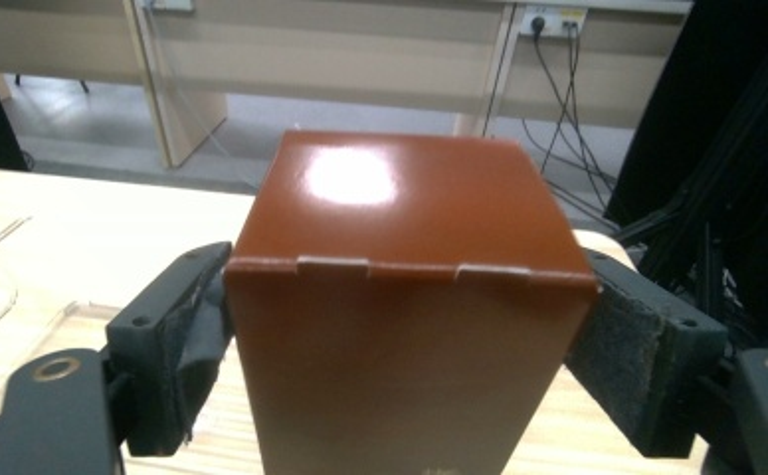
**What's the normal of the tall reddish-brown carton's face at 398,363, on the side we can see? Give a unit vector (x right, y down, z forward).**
[0.01, 0.61, -0.80]

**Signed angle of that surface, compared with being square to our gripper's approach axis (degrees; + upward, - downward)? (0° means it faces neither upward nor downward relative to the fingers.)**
-20

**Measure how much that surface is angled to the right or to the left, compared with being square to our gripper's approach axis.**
3 degrees left

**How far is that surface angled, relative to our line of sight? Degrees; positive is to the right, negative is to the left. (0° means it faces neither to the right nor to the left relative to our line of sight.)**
3

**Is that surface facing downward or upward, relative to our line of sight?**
down

